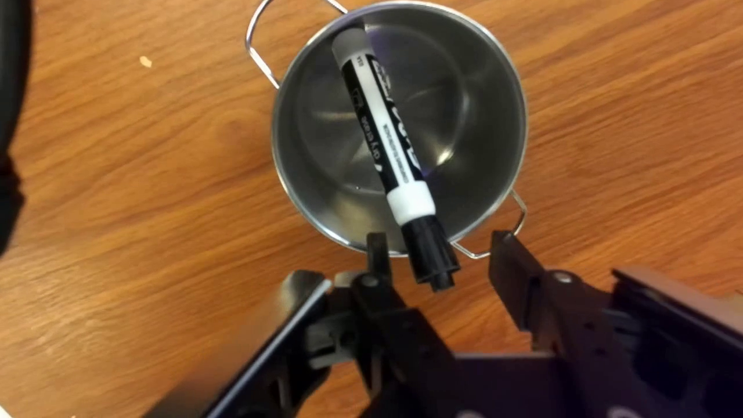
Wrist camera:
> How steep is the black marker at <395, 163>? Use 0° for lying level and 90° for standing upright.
36 deg
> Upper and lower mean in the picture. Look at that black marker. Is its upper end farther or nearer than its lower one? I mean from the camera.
farther
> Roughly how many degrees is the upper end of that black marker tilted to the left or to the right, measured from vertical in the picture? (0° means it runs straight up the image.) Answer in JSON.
{"direction": "left", "degrees": 21}
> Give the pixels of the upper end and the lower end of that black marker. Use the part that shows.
<343, 30> and <444, 289>
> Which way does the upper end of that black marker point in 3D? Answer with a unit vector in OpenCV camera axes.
(-0.33, -0.91, 0.26)
